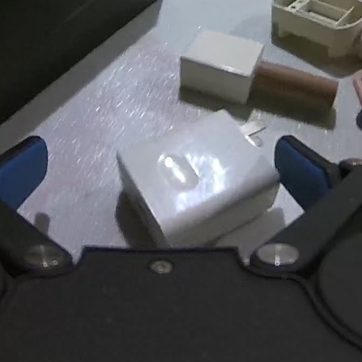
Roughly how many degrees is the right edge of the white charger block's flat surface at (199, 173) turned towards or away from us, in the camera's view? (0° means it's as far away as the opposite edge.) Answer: Away from us by 3 degrees.
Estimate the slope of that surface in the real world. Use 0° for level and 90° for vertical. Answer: 0 degrees.
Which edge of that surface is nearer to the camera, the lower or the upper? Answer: The lower edge.
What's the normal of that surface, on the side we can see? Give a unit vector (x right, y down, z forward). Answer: (0.01, -0.54, -0.84)
